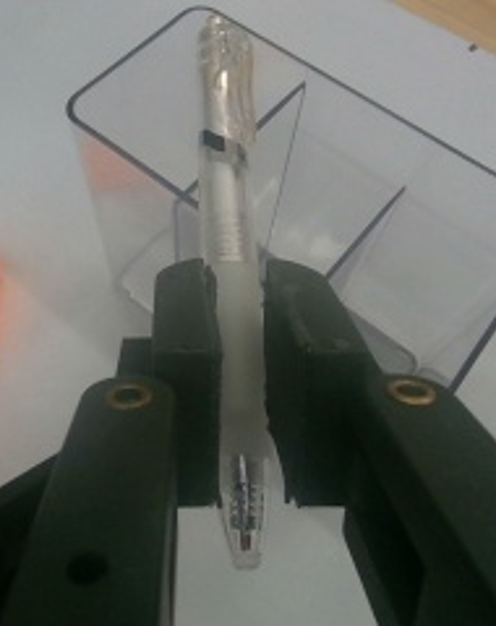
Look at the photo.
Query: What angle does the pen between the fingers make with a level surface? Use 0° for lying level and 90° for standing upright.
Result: 0°
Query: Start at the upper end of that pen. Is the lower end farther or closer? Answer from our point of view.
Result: closer
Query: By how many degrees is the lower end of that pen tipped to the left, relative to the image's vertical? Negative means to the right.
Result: -3
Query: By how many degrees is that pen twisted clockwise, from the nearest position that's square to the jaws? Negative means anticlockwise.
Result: -2
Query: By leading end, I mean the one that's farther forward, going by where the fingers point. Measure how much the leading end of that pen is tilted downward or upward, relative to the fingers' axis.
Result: 47° up
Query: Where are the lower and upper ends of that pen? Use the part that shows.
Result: <253, 567> and <220, 18>
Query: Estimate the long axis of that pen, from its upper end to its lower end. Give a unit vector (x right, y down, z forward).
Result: [0.06, 0.91, -0.42]
